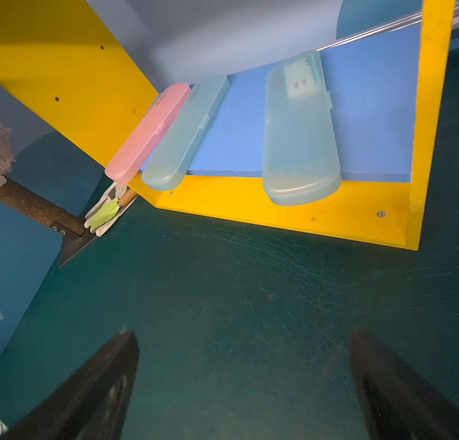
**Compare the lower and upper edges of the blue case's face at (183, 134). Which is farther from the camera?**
the upper edge

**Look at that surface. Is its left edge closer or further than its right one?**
further

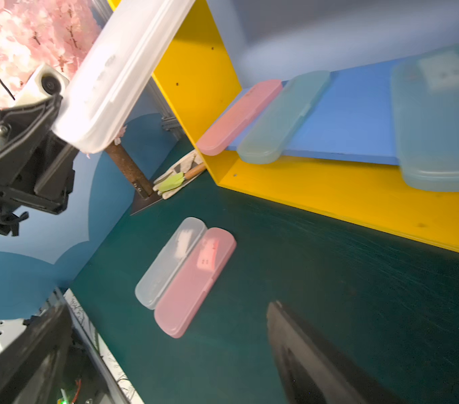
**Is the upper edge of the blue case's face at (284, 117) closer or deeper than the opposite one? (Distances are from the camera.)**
deeper

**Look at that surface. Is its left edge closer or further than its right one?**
further

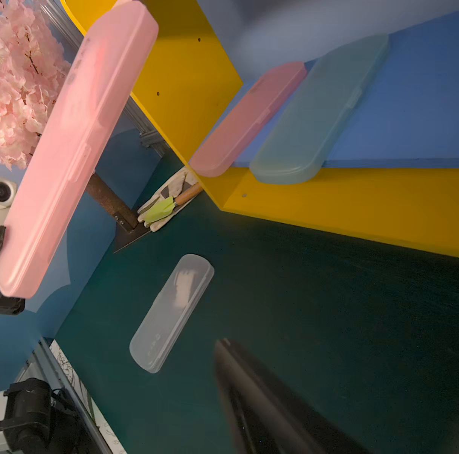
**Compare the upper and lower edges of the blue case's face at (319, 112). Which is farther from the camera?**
the upper edge

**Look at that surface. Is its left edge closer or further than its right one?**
further

